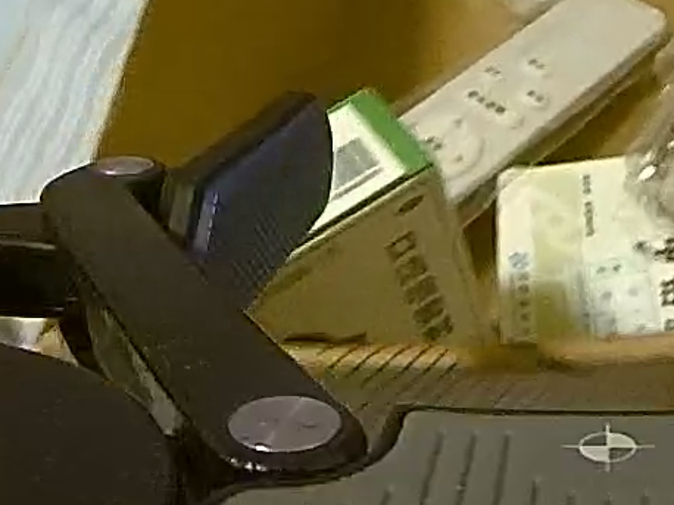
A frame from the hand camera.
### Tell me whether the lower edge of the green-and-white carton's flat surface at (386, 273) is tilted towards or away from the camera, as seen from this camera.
away from the camera

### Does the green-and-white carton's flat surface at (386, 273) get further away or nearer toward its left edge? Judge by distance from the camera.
nearer

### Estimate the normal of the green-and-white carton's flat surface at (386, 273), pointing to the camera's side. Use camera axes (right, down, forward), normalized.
[0.53, 0.56, -0.64]

